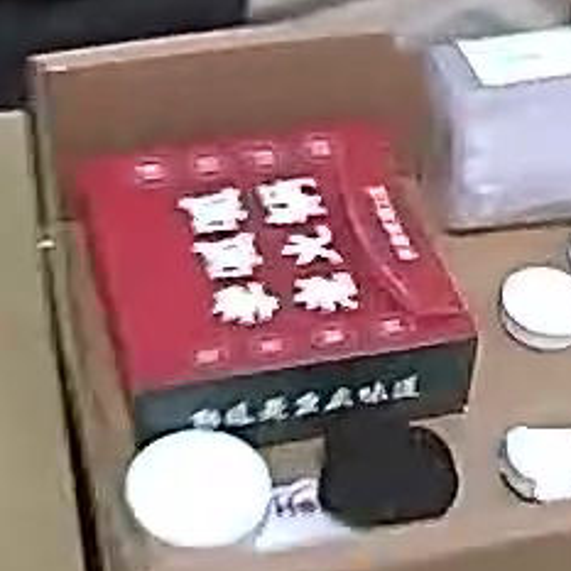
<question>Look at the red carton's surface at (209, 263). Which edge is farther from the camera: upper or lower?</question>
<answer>upper</answer>
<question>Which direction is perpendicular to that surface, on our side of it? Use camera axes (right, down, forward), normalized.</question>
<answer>(0.09, -0.72, -0.69)</answer>
